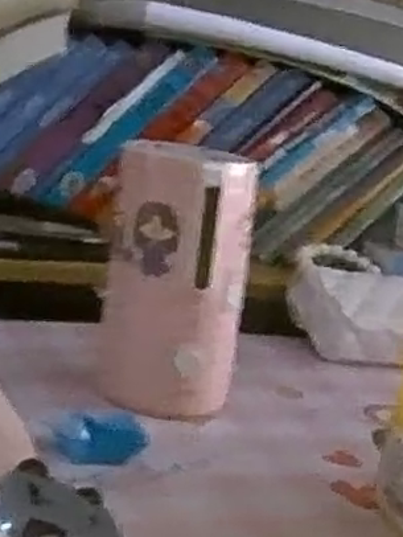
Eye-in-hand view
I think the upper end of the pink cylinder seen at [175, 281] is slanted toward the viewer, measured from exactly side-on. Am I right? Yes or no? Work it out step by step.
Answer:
Ends: upper [192, 147]; lower [156, 417]
Axis, lower to upper (right, down, forward): (0.15, -0.97, -0.20)
Result: Yes.
